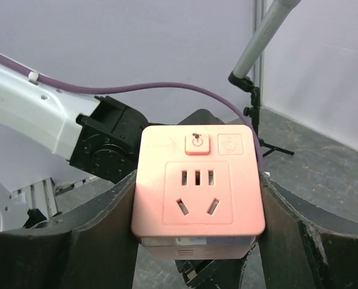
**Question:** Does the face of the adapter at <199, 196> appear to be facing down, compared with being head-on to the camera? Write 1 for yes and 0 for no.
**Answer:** 0

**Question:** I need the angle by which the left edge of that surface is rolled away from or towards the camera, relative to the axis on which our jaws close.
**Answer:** 1° towards.

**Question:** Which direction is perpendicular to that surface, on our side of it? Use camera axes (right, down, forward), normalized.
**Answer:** [-0.07, -0.41, -0.91]

